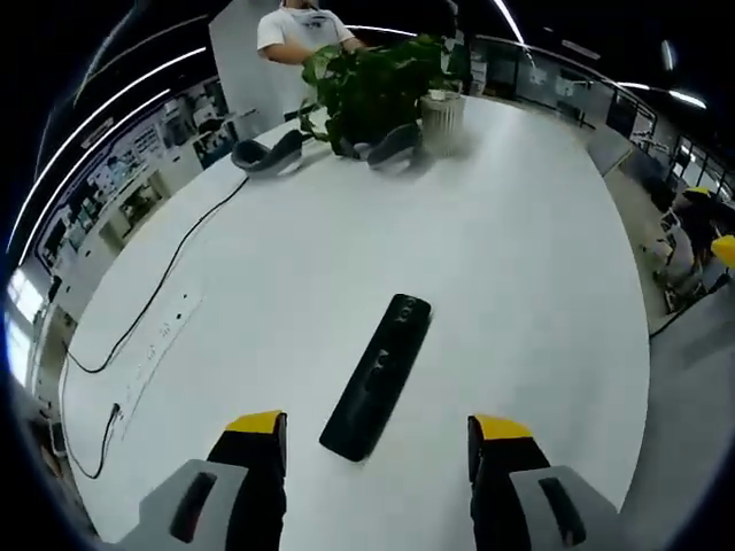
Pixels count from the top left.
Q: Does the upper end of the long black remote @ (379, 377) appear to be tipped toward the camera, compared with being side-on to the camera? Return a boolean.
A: false
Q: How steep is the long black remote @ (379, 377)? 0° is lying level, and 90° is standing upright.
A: 1°
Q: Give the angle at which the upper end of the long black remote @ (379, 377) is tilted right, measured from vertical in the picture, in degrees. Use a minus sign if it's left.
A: 27
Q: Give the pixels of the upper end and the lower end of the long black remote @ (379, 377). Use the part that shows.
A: (418, 298) and (338, 454)
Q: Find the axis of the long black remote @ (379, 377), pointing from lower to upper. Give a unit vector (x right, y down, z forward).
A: x=0.46, y=-0.73, z=0.49
